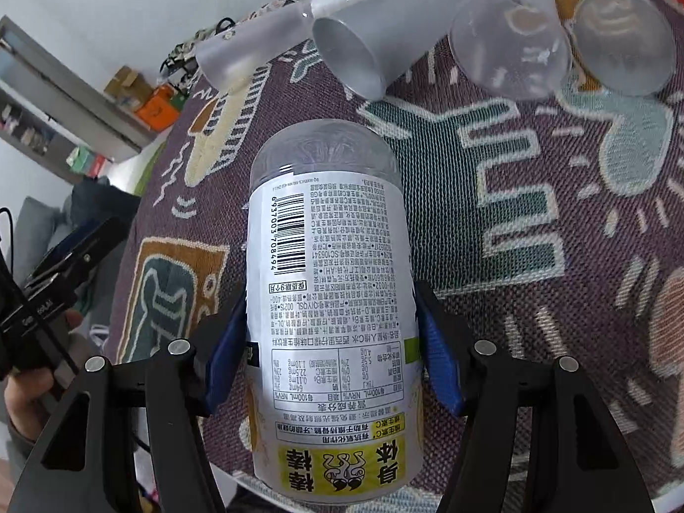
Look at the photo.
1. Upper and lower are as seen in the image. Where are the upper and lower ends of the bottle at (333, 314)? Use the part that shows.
(318, 119) and (348, 504)
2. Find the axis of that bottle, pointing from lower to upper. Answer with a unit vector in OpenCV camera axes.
x=-0.09, y=-0.97, z=0.25
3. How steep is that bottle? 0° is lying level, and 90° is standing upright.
7 degrees.
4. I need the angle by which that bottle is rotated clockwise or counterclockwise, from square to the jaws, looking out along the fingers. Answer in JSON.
{"direction": "counterclockwise", "degrees": 5}
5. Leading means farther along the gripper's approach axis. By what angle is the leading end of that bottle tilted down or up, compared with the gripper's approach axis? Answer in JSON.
{"direction": "up", "degrees": 52}
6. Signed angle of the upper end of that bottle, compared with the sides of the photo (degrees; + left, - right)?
4
